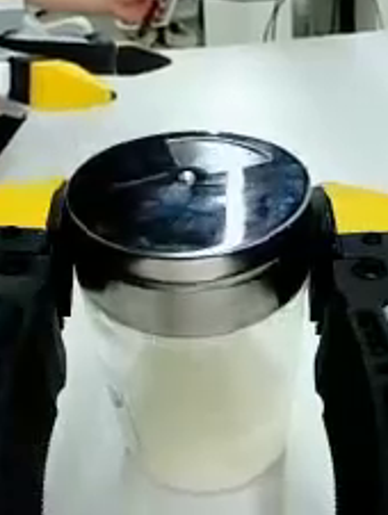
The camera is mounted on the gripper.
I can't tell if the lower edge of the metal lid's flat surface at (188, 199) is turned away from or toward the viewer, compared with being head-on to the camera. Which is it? toward
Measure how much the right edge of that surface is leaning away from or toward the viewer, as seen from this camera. 0 deg
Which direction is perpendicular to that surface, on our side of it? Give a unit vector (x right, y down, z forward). x=0.00, y=-0.68, z=-0.74
